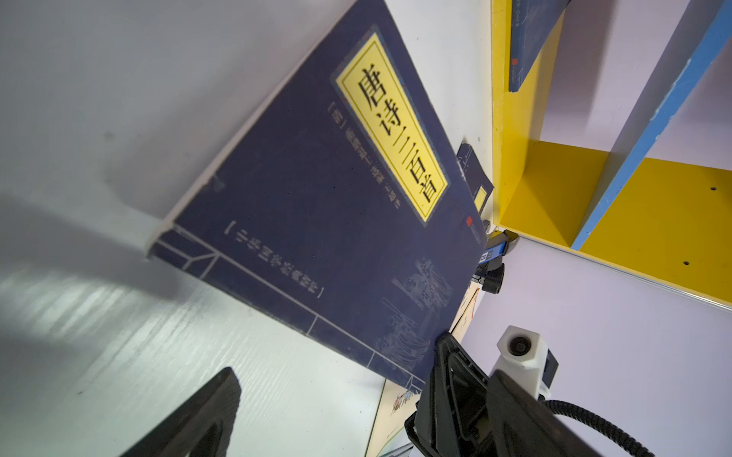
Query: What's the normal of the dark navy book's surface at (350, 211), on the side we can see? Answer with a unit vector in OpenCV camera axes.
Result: [0.71, 0.15, -0.69]
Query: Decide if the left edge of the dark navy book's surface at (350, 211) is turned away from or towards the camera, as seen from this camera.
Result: Towards the camera.
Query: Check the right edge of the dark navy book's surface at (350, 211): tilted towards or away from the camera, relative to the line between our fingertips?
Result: Away from the camera.
